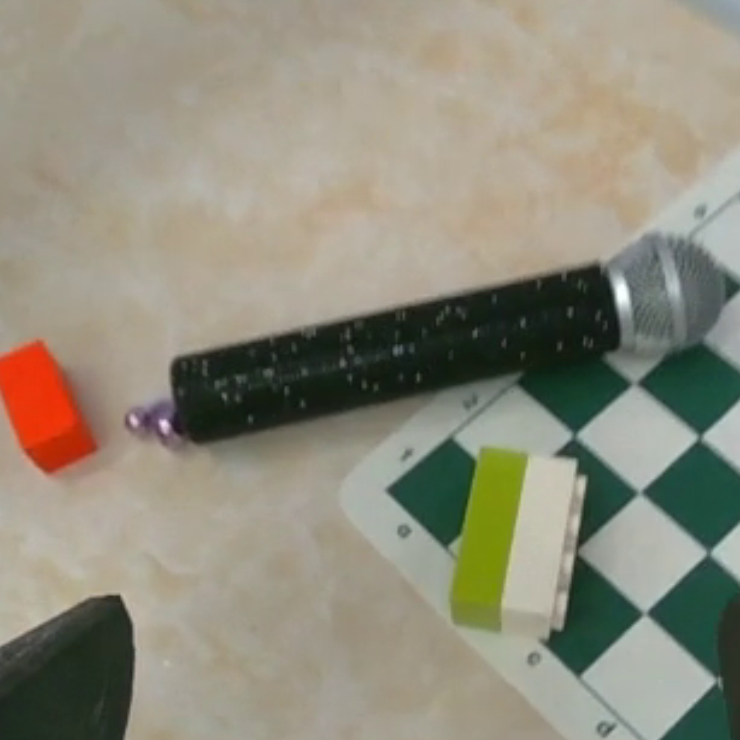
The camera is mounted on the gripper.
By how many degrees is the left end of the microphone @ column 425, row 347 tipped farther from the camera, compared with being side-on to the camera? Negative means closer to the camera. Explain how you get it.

Ends: left column 124, row 416; right column 727, row 278
Axis, right to left (right, down, forward): x=-0.97, y=0.23, z=0.06
Result: 0

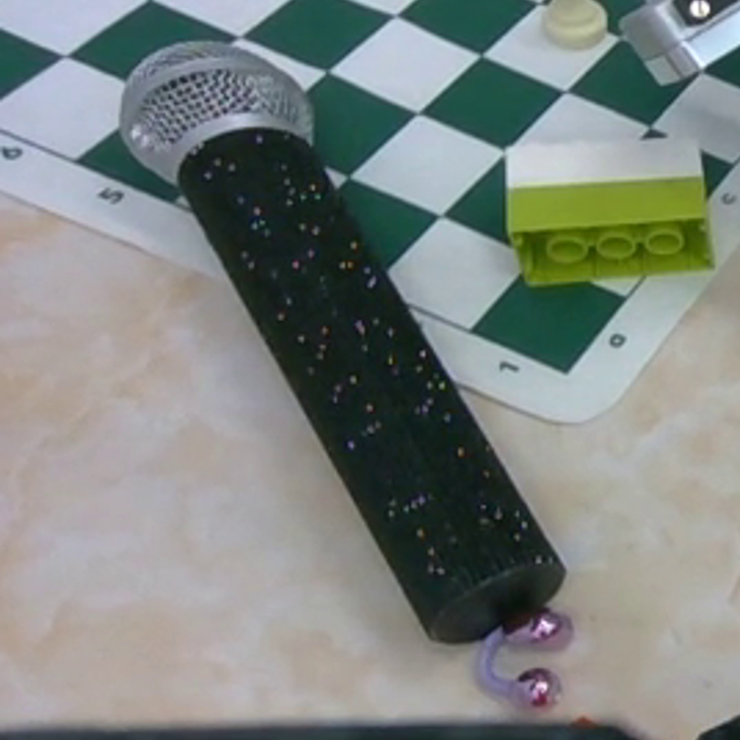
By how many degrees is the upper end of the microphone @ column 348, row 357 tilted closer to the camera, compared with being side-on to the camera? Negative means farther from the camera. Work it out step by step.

Ends: upper column 167, row 47; lower column 505, row 628
Axis, lower to upper (right, down, forward): x=-0.36, y=-0.74, z=0.57
Result: -37

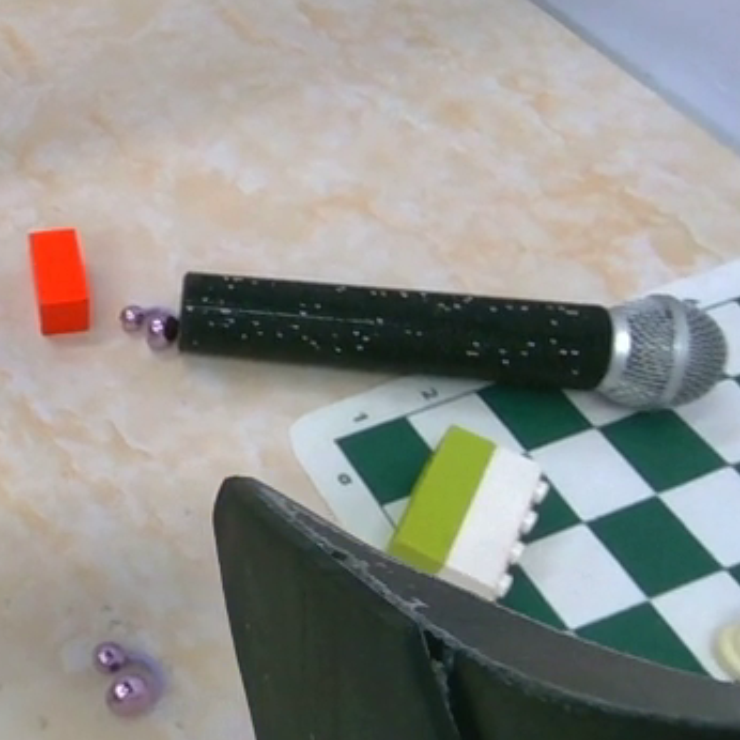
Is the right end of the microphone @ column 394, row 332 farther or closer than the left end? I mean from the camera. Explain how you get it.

Ends: right column 725, row 365; left column 128, row 306
Axis, left to right (right, down, forward): x=0.98, y=0.11, z=0.18
Result: farther

